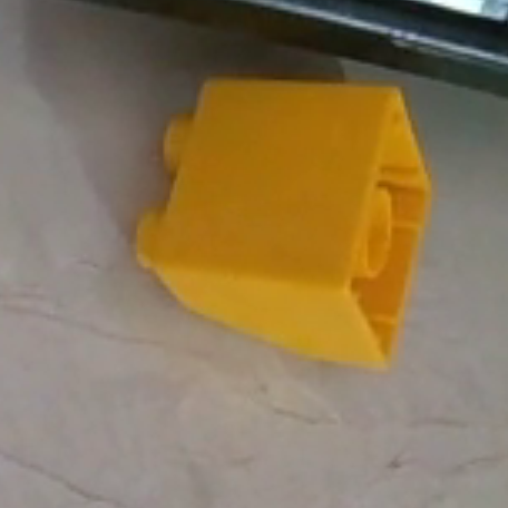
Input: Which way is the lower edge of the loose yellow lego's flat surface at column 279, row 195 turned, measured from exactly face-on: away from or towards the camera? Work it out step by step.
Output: Normal (right, down, forward): x=-0.28, y=-0.39, z=-0.88
Result: towards
